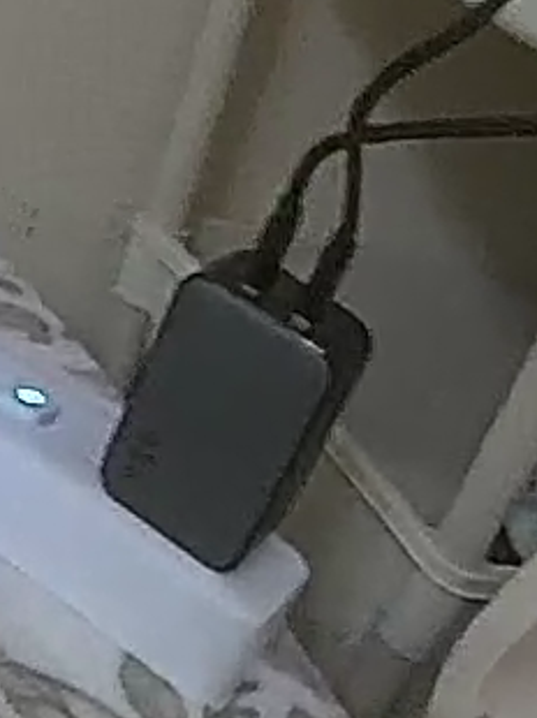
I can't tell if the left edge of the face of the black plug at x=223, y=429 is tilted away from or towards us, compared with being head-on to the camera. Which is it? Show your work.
Normal (right, down, forward): [-0.26, 0.29, -0.92]
Result: Away from us.
